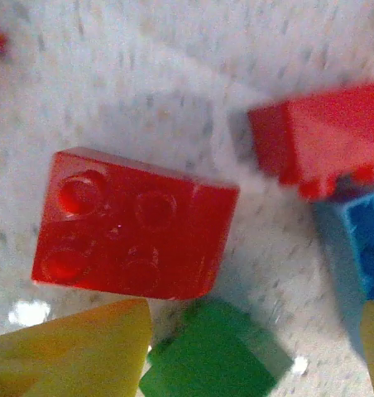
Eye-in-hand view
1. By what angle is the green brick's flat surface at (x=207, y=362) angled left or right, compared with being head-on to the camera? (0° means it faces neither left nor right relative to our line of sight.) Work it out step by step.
Normal (right, down, forward): (-0.28, -0.26, -0.92)
Result: 13° left.
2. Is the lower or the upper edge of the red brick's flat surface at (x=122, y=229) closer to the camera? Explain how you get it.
Normal (right, down, forward): (0.06, 0.18, -0.98)
Result: The upper edge.
